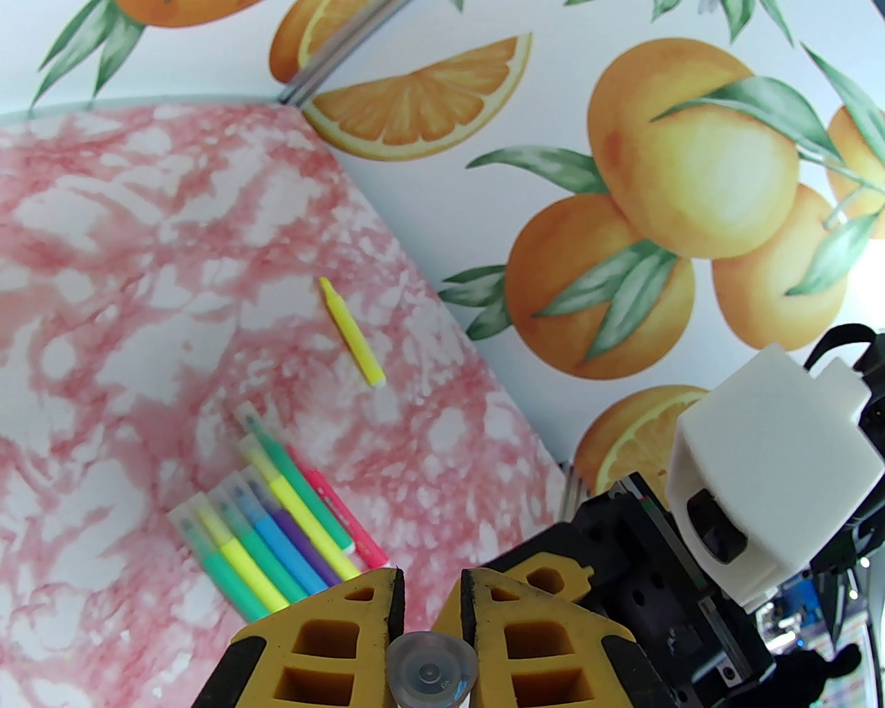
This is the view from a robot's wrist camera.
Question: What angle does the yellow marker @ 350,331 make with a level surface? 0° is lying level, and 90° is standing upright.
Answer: 1 degree

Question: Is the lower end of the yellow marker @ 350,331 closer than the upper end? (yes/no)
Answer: yes

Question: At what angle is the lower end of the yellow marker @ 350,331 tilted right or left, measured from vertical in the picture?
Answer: right by 28 degrees

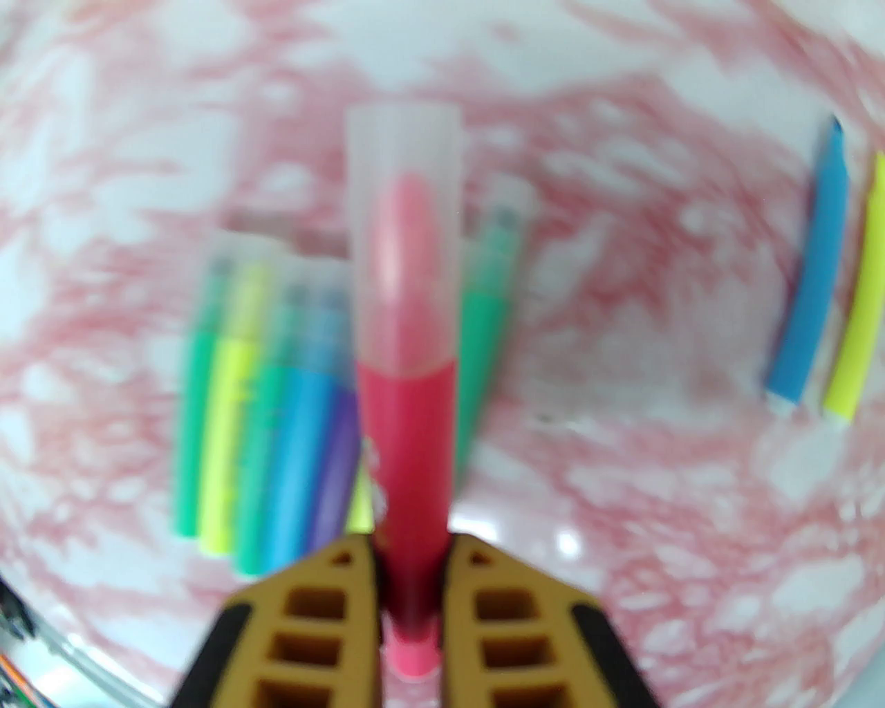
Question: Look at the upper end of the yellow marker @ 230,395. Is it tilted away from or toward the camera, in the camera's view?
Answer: toward the camera

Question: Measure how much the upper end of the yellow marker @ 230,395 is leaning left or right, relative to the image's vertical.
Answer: right by 10 degrees

